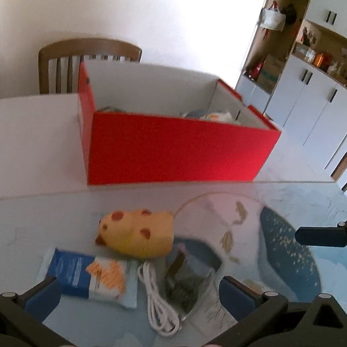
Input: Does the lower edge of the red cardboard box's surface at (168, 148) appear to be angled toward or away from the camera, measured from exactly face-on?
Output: Away from the camera.
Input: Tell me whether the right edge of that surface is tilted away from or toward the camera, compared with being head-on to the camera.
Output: Away from the camera.
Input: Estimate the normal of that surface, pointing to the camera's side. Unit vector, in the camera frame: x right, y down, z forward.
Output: x=0.31, y=0.70, z=-0.64
